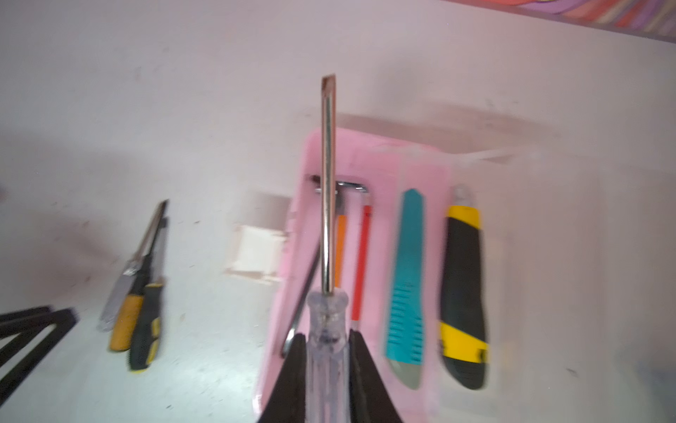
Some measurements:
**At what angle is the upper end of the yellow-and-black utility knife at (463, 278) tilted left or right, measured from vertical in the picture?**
1° left

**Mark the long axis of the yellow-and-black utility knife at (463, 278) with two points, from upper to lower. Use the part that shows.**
(462, 184) and (465, 387)

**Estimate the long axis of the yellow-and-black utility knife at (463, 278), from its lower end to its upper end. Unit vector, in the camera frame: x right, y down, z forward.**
(0.12, -0.96, 0.25)

